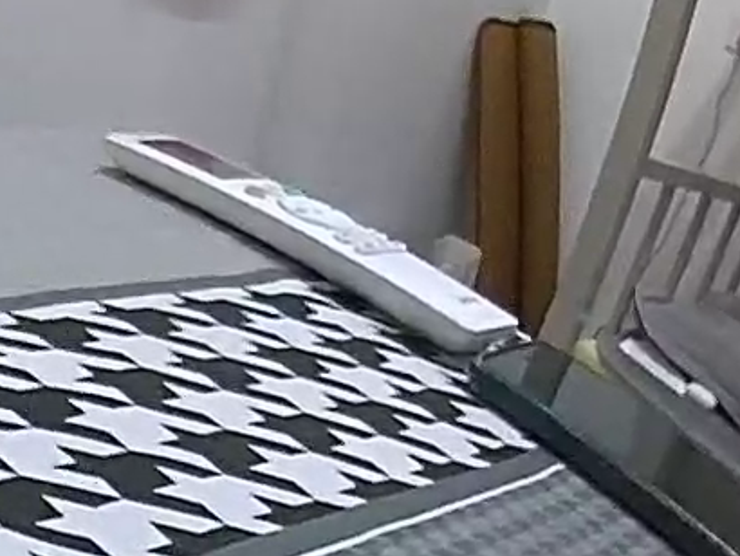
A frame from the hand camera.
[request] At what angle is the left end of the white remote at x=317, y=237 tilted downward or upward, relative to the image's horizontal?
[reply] Up by 29 degrees.
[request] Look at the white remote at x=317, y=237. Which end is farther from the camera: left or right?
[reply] Left.
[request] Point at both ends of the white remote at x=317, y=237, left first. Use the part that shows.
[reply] x=110, y=135 and x=514, y=355
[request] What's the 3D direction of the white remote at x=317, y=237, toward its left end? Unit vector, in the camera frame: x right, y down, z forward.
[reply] [-0.80, -0.43, 0.42]
